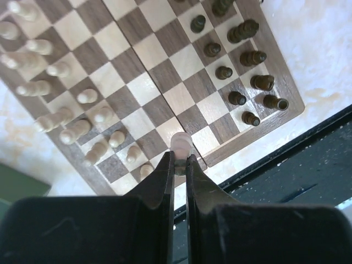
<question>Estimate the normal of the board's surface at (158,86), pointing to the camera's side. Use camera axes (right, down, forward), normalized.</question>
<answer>x=0.05, y=0.26, z=-0.96</answer>
